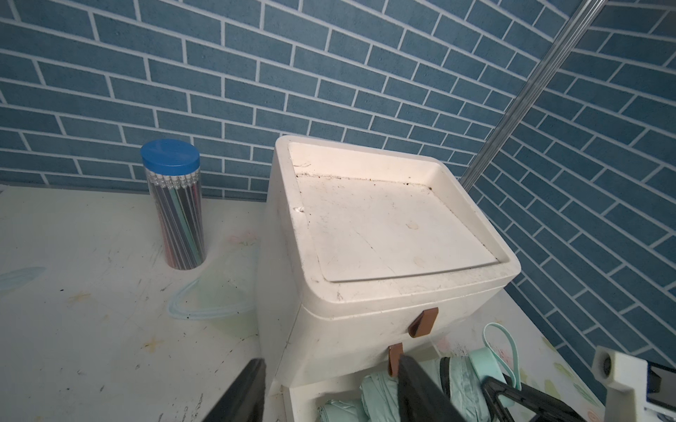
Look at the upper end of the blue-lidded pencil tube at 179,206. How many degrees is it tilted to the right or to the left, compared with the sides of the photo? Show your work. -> Ends: upper 169,139; lower 188,269
Result: To the left by 8°
